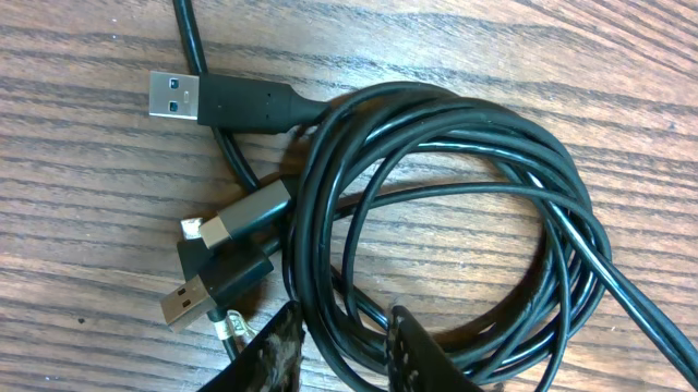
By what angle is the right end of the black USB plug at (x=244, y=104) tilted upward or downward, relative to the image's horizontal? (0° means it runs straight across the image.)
Down by 6 degrees
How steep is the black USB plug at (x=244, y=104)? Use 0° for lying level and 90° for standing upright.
2 degrees
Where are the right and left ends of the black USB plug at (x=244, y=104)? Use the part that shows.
(x=327, y=114) and (x=149, y=94)
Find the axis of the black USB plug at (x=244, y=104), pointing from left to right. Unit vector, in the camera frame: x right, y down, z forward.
[0.97, 0.06, 0.23]
